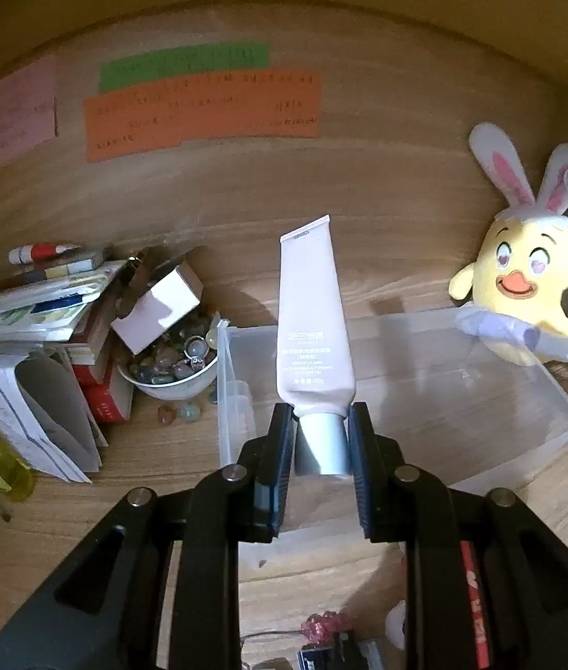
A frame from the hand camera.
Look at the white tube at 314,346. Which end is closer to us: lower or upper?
the lower end
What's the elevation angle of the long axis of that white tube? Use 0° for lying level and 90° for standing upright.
14°
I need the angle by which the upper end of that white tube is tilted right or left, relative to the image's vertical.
left by 5°
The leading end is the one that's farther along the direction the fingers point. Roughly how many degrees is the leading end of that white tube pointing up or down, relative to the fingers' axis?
up by 38°
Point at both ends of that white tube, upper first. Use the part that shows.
304,217 and 324,476
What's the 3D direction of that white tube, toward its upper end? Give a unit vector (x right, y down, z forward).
[-0.01, -0.81, 0.59]
